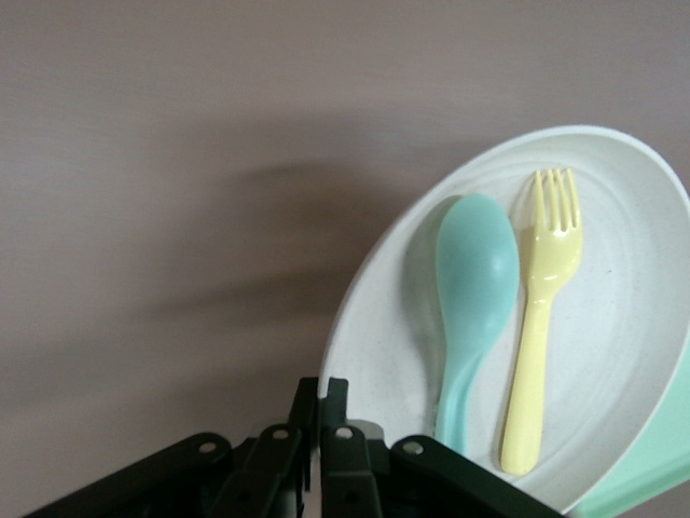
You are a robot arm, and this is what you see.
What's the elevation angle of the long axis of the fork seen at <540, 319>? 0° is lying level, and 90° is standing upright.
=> 4 degrees
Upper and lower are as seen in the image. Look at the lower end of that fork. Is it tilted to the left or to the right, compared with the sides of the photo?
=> left
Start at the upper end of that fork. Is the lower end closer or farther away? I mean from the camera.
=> farther away
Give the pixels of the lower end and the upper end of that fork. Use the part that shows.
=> <513, 474> and <565, 168>
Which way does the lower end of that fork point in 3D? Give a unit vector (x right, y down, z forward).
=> [-0.02, 0.96, 0.28]
